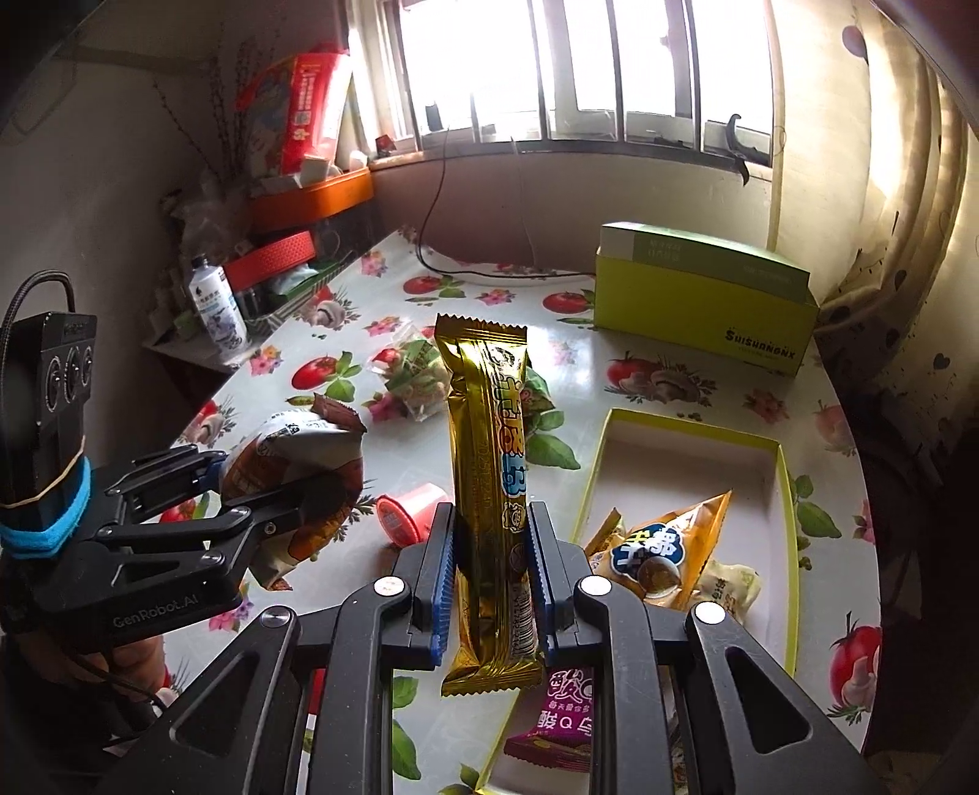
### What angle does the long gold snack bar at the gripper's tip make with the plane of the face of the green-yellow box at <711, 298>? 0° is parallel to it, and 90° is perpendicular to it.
51 degrees.

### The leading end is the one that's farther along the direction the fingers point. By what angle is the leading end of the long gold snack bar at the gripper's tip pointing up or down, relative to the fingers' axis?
Up by 59 degrees.

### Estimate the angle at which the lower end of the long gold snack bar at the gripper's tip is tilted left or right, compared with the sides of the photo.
Right by 2 degrees.

